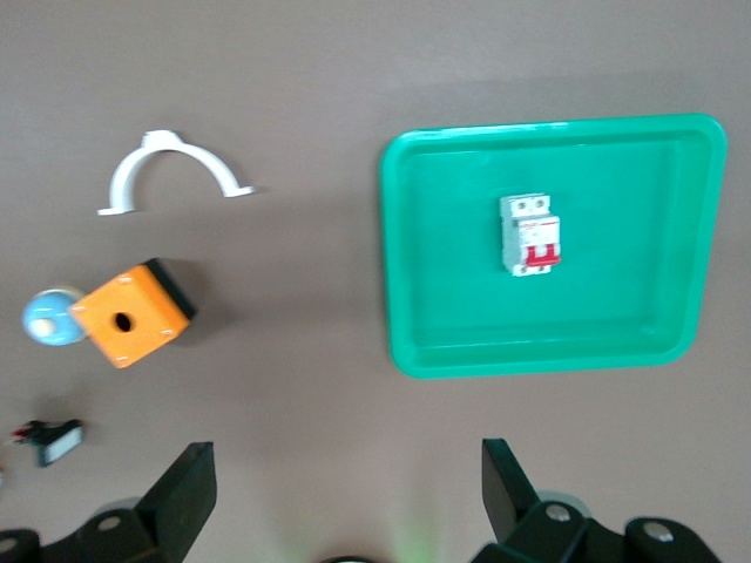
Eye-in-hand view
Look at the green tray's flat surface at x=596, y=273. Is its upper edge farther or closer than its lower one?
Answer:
Closer.
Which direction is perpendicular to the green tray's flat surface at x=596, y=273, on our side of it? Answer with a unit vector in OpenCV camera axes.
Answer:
(0.00, 0.30, -0.95)
